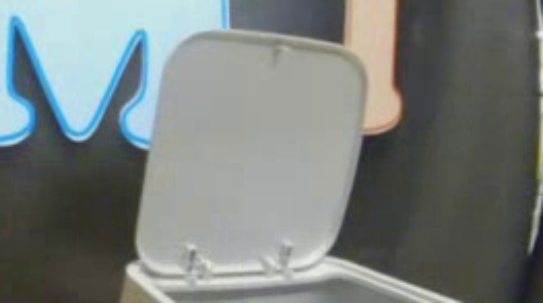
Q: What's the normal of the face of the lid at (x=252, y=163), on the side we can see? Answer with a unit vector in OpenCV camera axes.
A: x=0.57, y=0.13, z=-0.81
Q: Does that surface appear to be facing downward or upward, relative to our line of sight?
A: Downward.
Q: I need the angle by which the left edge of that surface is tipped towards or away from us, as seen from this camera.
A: Towards us by 34°.
